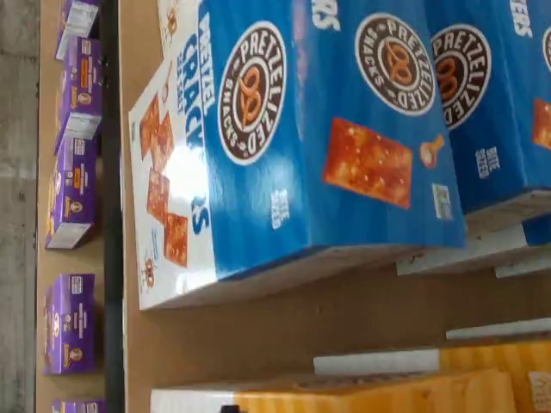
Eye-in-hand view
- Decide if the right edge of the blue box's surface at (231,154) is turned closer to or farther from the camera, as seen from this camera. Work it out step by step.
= Normal (right, down, forward): [-0.86, -0.07, -0.51]
Result: closer
